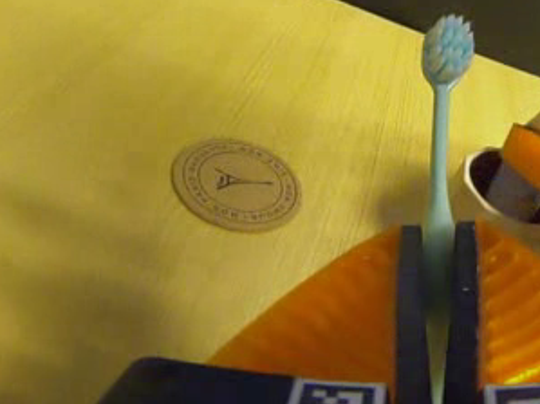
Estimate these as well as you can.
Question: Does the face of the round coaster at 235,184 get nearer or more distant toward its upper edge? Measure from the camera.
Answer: more distant

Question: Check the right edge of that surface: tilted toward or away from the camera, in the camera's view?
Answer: away

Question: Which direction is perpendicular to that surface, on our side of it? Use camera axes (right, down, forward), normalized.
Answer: x=0.23, y=-0.58, z=-0.78

